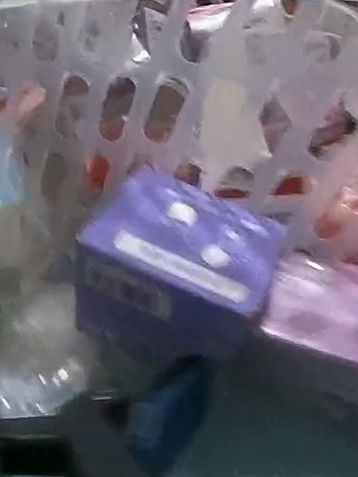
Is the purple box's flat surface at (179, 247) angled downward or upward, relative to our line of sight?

upward

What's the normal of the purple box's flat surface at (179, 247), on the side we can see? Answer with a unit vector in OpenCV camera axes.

[0.07, -0.64, -0.76]

